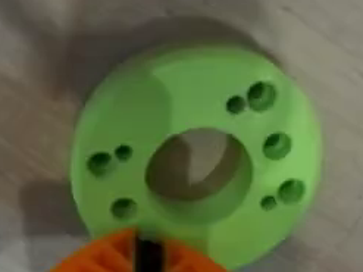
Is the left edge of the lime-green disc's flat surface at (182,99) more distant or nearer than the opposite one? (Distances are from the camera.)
Nearer.
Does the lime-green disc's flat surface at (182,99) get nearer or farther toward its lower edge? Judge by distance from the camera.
Farther.
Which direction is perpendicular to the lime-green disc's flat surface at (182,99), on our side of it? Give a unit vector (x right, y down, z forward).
(0.16, 0.33, -0.93)
